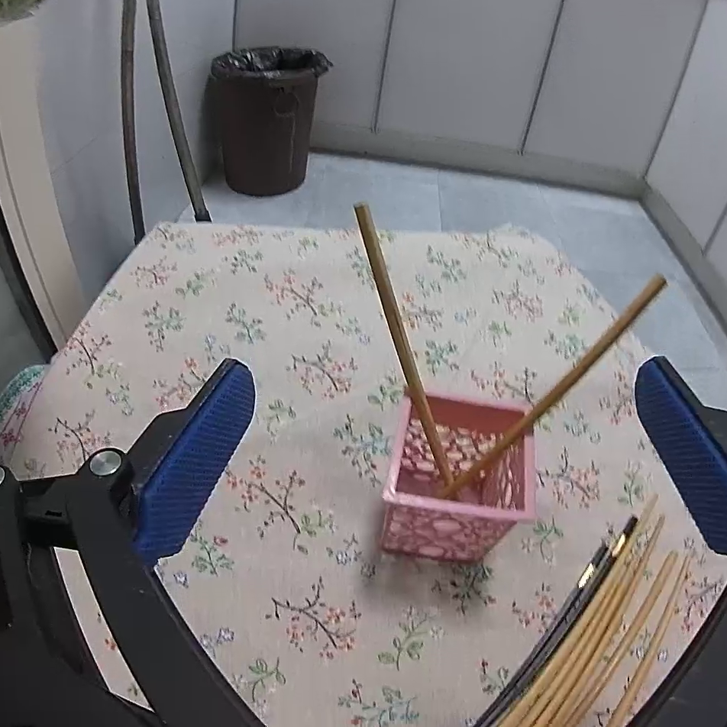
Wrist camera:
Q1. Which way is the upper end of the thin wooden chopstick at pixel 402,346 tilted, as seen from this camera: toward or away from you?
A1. Toward

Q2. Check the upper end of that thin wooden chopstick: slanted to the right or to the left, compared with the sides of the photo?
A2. Left

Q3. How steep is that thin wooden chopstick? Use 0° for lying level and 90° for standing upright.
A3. 49 degrees

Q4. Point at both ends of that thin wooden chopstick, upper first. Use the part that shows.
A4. 359,203 and 449,486

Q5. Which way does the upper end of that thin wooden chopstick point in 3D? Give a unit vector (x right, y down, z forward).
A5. [-0.30, -0.91, -0.27]

